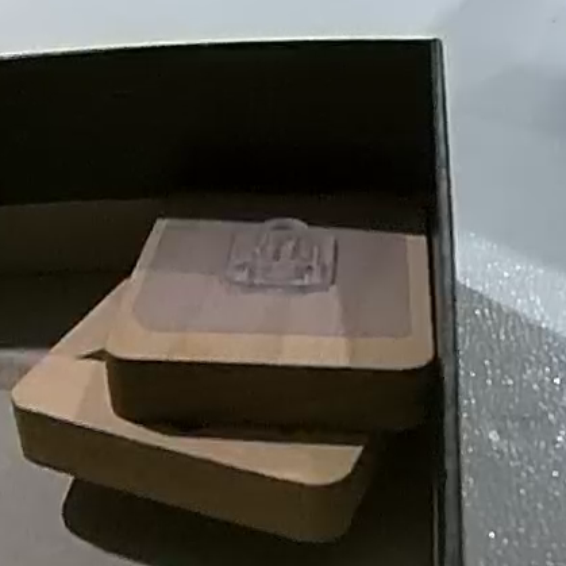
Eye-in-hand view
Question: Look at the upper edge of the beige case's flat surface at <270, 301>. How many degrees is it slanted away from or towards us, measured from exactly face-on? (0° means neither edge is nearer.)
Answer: Away from us by 56°

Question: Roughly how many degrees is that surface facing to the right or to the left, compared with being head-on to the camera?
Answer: To the left by 4°

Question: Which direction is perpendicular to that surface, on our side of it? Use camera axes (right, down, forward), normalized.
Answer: (-0.03, -0.84, -0.54)

